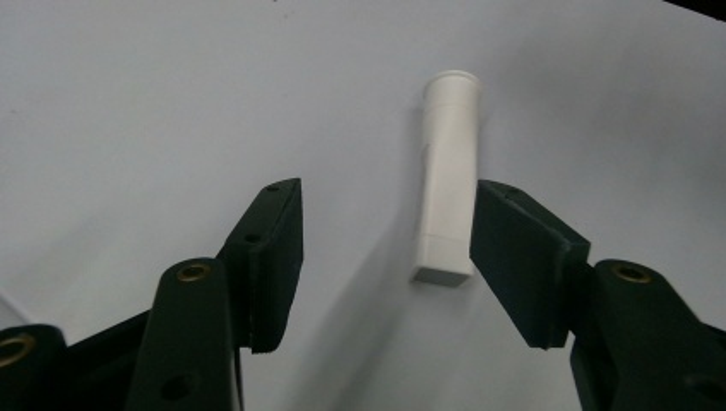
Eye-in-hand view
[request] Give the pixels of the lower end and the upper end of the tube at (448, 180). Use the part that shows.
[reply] (443, 286) and (452, 71)
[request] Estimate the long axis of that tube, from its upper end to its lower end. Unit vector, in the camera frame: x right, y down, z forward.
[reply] [-0.14, 0.89, -0.44]
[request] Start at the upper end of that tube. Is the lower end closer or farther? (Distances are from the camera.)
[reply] closer
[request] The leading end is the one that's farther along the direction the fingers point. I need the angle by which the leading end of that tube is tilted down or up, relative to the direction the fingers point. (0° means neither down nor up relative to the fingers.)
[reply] 46° up
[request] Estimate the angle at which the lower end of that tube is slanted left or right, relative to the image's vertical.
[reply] 3° left
